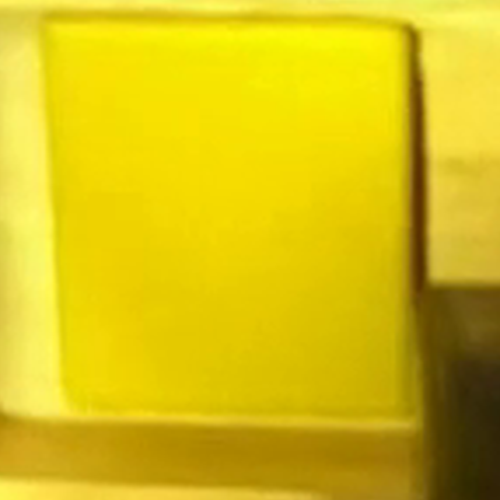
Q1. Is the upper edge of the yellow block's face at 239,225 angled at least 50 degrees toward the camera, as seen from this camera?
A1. no

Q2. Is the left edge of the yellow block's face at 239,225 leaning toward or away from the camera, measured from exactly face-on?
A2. away

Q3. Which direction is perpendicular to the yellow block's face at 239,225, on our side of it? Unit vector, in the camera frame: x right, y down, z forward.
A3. [-0.18, 0.45, -0.88]

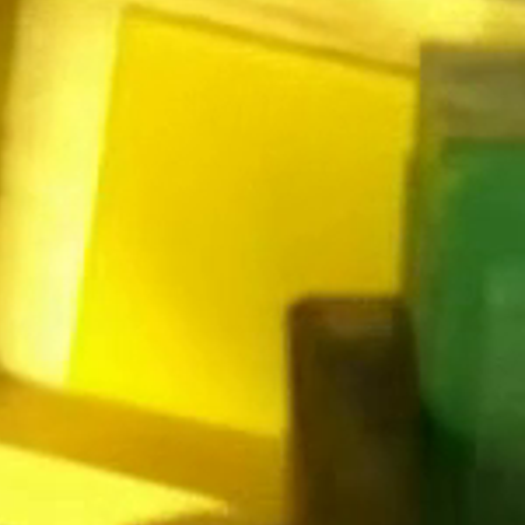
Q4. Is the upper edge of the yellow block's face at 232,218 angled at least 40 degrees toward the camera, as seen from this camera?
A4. no

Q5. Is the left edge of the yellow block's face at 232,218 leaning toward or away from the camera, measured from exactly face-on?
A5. away

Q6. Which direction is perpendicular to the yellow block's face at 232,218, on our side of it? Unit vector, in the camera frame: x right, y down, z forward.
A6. [-0.27, 0.47, -0.84]

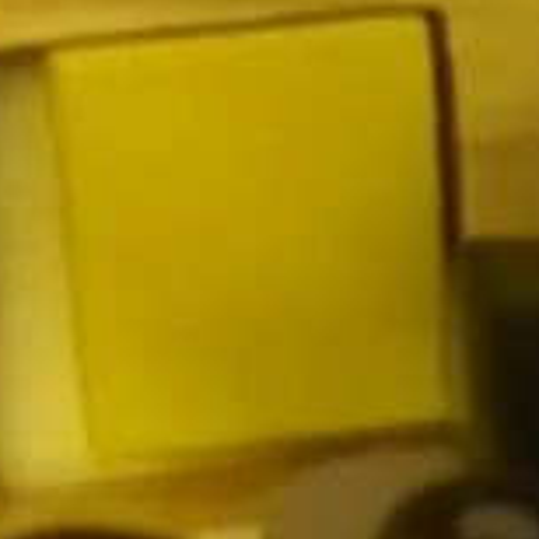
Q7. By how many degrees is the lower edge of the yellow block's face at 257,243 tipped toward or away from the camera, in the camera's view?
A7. away by 20 degrees

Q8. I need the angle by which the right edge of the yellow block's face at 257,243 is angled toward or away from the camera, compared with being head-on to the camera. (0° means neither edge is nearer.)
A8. away by 6 degrees

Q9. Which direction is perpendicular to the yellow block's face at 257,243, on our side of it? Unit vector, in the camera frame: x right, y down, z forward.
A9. [0.10, 0.35, -0.93]

